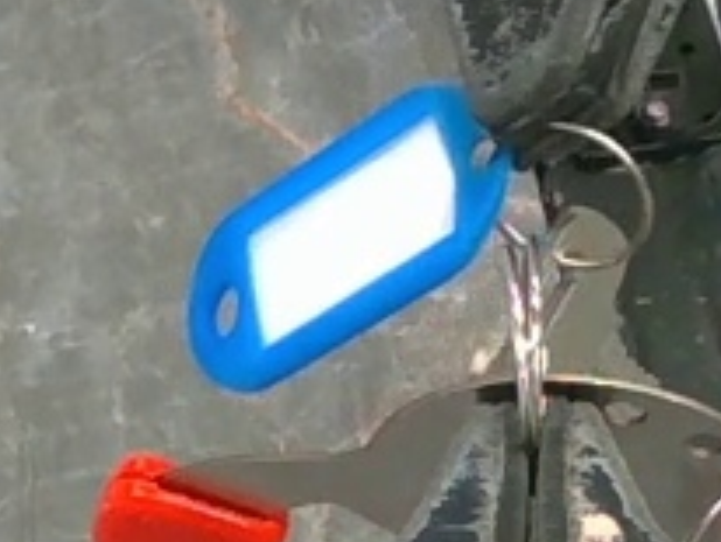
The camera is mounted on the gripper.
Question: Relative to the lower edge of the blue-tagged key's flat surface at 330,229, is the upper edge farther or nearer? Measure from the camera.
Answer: Farther.

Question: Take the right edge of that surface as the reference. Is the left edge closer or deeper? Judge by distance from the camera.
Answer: Deeper.

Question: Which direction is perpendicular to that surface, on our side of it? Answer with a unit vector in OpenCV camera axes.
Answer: x=-0.67, y=-0.26, z=-0.69

